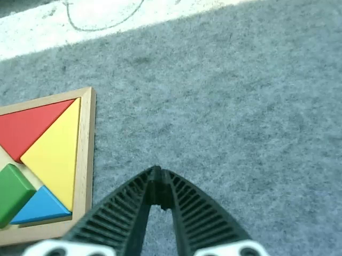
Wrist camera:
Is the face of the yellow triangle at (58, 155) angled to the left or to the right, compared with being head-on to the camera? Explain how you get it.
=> Normal (right, down, forward): (-0.22, -0.42, -0.88)
Result: left
